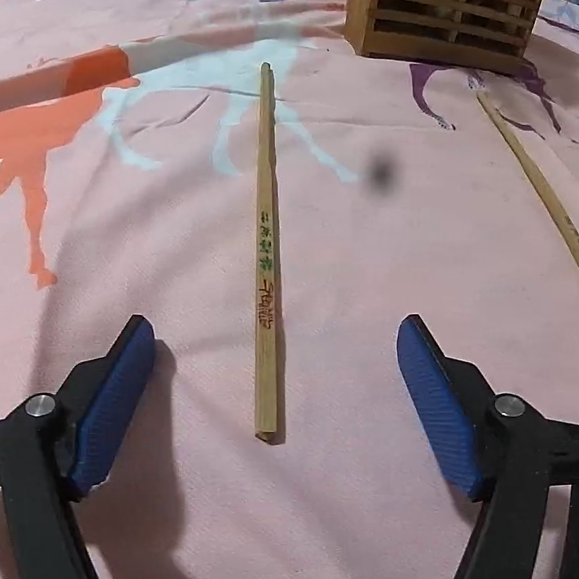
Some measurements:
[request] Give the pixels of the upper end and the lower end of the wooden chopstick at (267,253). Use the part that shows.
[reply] (267,63) and (268,442)
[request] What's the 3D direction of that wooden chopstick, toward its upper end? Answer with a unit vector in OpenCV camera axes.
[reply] (-0.04, -0.82, 0.57)
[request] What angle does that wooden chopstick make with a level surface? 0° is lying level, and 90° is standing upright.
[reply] 1 deg
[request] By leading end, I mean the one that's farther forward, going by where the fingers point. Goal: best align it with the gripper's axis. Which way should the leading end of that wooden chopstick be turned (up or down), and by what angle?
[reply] turn it 29 deg down
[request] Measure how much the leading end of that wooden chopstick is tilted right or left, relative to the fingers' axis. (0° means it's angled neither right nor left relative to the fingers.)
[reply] 1 deg left
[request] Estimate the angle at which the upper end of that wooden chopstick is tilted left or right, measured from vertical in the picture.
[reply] 0 deg
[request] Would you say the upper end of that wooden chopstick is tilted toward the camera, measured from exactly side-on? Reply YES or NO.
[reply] NO
